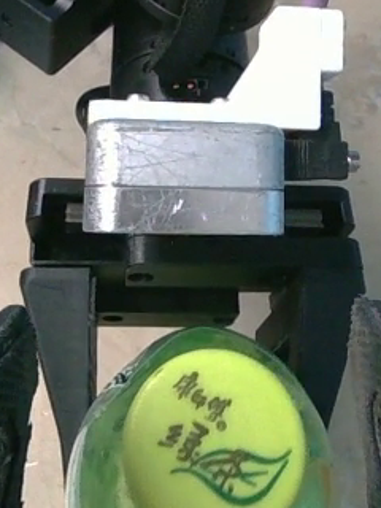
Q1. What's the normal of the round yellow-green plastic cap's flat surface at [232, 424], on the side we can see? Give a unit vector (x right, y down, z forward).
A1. x=0.08, y=-0.36, z=-0.93

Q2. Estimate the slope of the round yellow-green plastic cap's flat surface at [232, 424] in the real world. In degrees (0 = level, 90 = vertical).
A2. 4°

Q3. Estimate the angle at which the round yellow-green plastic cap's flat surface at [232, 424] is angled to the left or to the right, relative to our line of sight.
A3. 8° right

